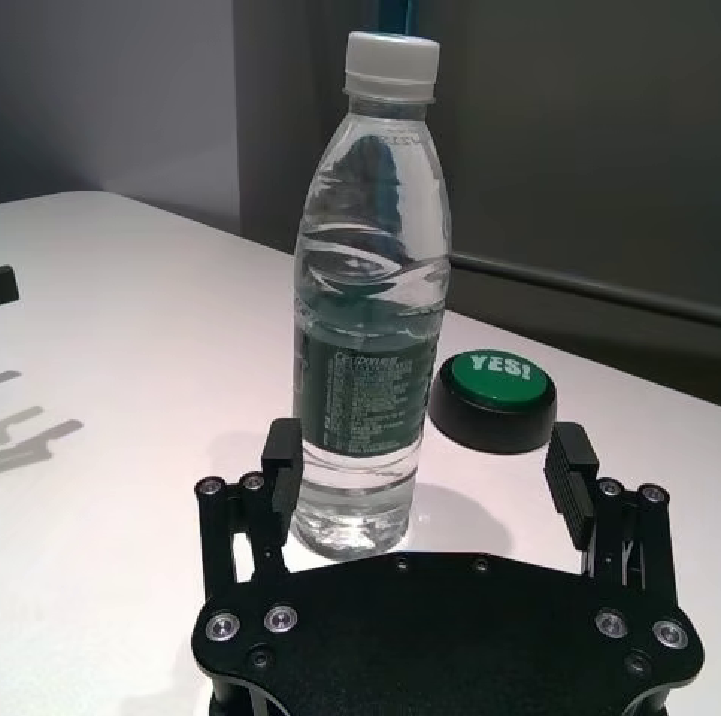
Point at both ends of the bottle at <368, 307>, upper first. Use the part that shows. <390, 34> and <349, 559>
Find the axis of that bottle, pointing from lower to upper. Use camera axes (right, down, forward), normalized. [0.07, -0.91, -0.42]
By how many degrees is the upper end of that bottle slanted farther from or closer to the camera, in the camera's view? 24° closer
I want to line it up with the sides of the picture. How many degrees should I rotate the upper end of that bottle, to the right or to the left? Turn it 4° left
